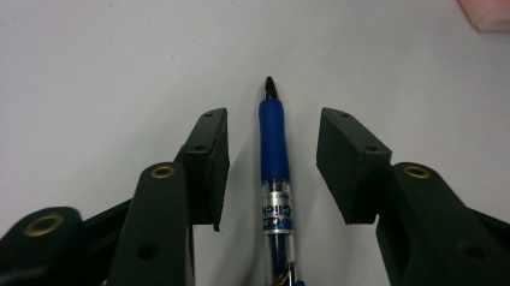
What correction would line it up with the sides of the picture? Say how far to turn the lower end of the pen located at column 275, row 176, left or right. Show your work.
Ends: lower column 282, row 285; upper column 269, row 77
Result: Turn it left by 4 degrees

